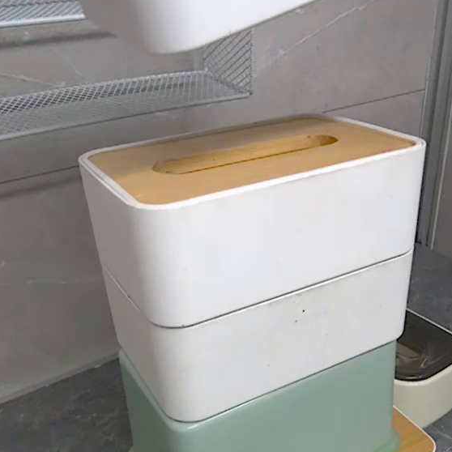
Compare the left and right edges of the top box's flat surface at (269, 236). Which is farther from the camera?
Right.

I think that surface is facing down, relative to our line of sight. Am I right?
Yes.

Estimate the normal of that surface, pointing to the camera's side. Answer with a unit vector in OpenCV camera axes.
(0.45, 0.31, -0.84)

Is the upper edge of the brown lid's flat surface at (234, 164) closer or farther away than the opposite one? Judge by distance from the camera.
Farther away.

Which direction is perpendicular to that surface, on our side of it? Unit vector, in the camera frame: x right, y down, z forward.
(-0.08, -0.93, -0.36)

